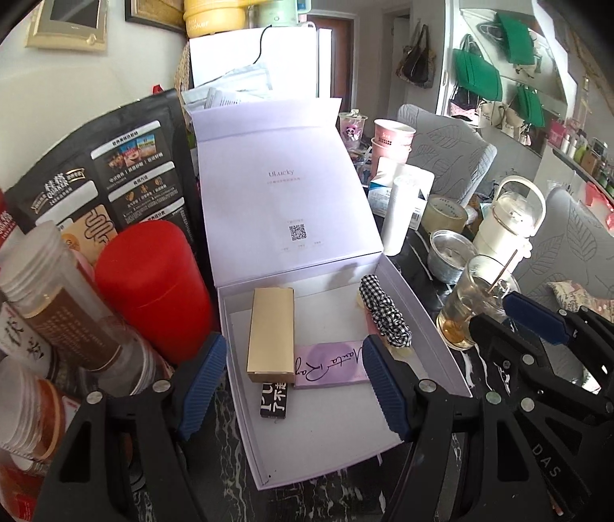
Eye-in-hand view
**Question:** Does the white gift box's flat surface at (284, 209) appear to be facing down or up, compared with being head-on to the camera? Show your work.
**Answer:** Normal (right, down, forward): x=0.19, y=-0.24, z=-0.95
Result: Up.

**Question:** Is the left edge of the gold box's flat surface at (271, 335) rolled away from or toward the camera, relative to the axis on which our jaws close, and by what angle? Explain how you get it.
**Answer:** Normal (right, down, forward): x=0.07, y=-0.70, z=-0.71
Line between the fingertips: x=1.00, y=0.01, z=0.08
Result: 0°.

